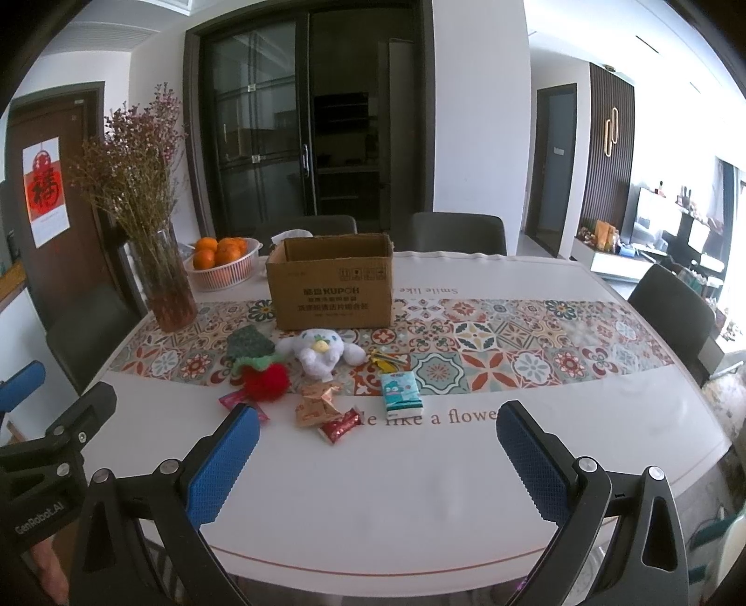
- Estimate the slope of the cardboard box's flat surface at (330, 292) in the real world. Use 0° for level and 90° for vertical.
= 90°
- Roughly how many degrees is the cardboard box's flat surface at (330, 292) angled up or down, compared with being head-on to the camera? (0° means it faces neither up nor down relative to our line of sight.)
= Down by 30°
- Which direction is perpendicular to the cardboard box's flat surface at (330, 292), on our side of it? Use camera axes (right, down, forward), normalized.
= x=0.01, y=0.53, z=-0.85
